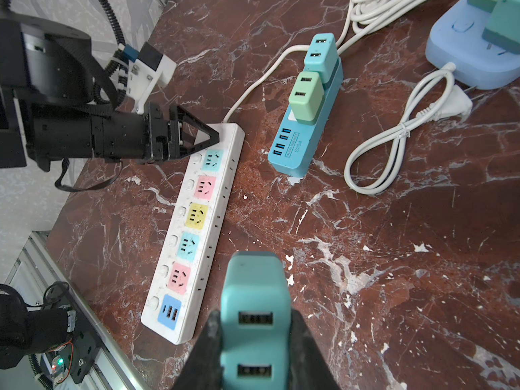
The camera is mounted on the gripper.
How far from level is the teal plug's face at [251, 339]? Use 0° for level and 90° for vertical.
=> 31°
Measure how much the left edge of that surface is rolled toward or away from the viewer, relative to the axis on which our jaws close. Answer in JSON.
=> {"direction": "away", "degrees": 1}
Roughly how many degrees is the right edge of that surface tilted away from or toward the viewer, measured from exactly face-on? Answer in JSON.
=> {"direction": "none", "degrees": 0}
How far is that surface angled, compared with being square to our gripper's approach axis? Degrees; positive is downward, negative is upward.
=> -28
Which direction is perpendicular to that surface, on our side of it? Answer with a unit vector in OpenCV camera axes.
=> [0.04, 0.00, -1.00]
